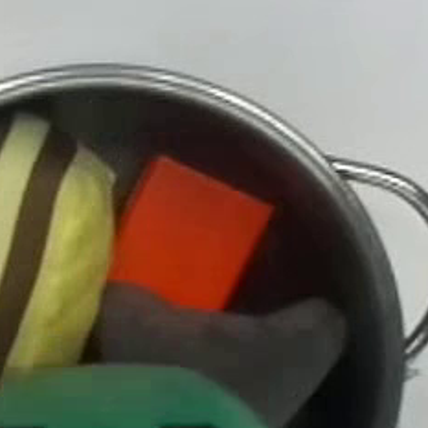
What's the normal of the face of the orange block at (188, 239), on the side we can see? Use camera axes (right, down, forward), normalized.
(0.20, 0.04, -0.98)
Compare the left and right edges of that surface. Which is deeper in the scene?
The right edge
